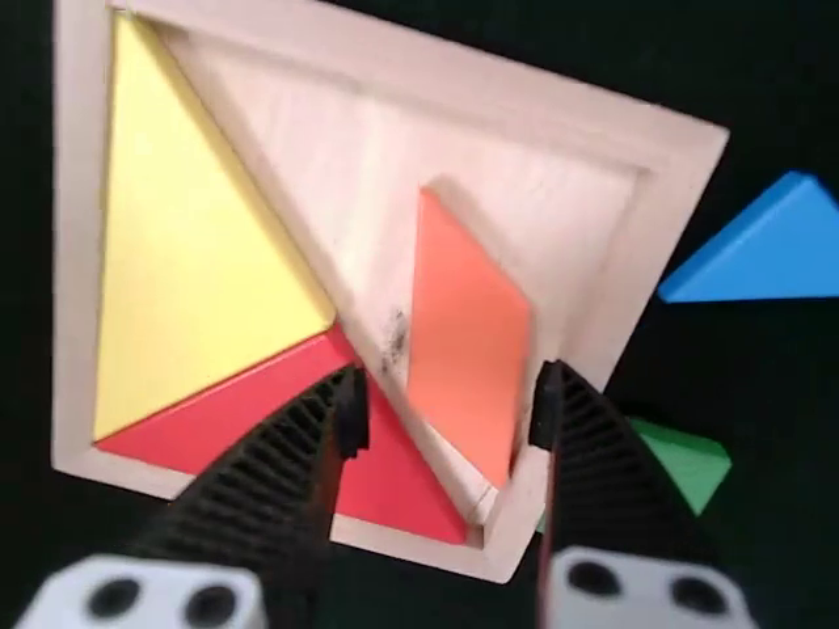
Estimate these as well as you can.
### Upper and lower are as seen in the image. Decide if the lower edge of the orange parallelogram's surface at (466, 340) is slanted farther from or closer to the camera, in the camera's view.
farther from the camera

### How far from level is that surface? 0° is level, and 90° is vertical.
17°

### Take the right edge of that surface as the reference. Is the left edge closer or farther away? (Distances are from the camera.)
farther away

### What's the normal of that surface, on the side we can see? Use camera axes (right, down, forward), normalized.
(-0.33, 0.40, -0.86)

